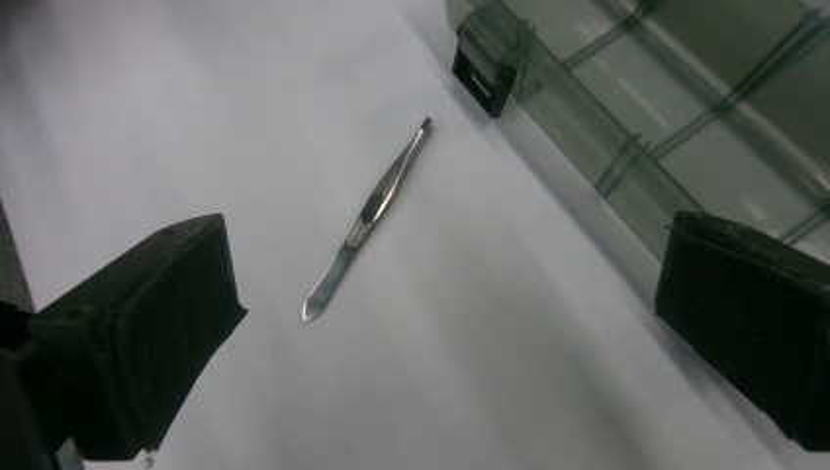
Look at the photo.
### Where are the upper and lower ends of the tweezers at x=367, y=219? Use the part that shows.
x=430, y=118 and x=305, y=321

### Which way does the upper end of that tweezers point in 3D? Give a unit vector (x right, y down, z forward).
(0.51, -0.85, 0.14)

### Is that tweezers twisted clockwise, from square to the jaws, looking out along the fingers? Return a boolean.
true

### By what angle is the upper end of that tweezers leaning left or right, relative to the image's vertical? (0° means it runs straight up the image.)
32 degrees right

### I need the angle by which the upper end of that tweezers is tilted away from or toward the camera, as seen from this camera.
7 degrees away

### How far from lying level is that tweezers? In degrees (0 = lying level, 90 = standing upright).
0 degrees

